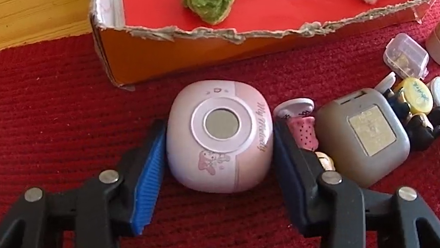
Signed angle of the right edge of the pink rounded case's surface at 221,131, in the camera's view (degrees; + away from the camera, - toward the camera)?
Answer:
1
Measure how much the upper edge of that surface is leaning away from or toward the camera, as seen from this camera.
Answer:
19° away
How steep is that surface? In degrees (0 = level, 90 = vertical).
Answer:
6°
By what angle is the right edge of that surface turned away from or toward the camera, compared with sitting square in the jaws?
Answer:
0°
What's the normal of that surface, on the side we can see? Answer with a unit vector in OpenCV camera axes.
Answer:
x=0.01, y=-0.35, z=-0.94
